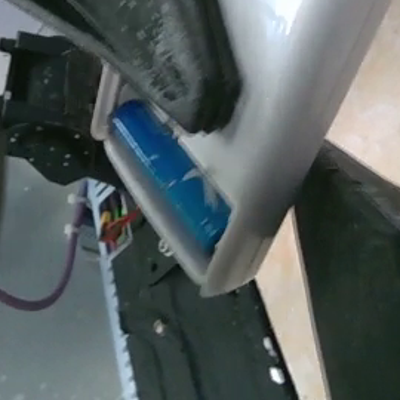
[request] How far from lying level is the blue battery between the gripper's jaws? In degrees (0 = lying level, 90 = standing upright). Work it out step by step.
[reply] Ends: upper 121,105; lower 226,238
Axis, lower to upper (right, down, forward): [-0.59, -0.73, 0.35]
Up: [-0.70, -0.25, -0.68]
Result: 21 degrees
